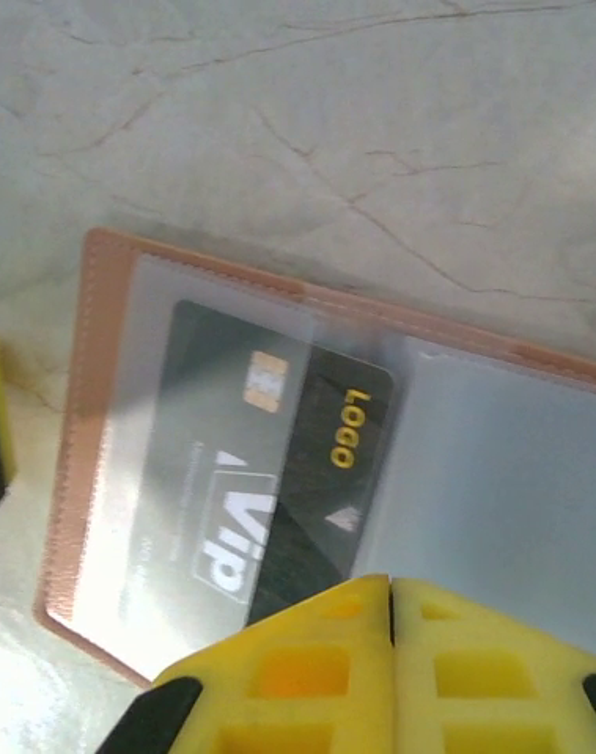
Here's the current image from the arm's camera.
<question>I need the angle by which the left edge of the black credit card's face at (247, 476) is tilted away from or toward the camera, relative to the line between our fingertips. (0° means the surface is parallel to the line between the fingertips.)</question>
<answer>Away from the camera by 21°.</answer>
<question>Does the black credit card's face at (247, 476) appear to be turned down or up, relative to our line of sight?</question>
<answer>Down.</answer>
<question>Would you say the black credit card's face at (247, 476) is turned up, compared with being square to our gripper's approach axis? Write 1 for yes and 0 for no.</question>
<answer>1</answer>
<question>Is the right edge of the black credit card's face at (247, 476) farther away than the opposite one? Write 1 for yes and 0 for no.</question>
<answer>0</answer>
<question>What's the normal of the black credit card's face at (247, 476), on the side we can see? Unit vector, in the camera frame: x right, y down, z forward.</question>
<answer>[-0.49, 0.07, -0.87]</answer>
